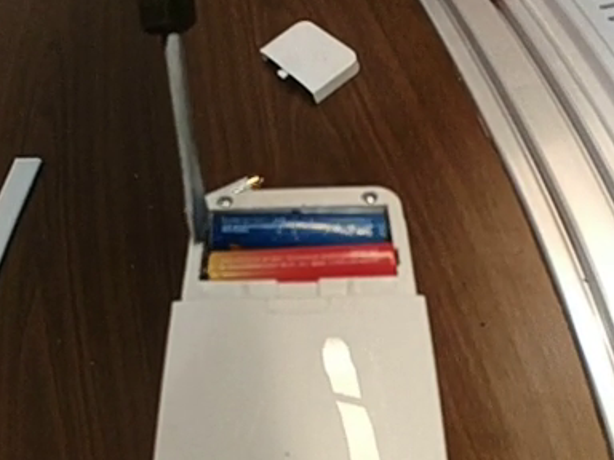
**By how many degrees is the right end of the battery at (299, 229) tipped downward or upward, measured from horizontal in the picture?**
3 deg up.

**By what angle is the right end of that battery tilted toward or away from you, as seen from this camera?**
2 deg away.

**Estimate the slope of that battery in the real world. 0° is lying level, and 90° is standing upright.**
16 deg.

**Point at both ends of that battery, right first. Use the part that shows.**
(389, 225) and (209, 233)

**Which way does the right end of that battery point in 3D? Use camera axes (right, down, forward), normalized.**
x=1.00, y=-0.05, z=0.05

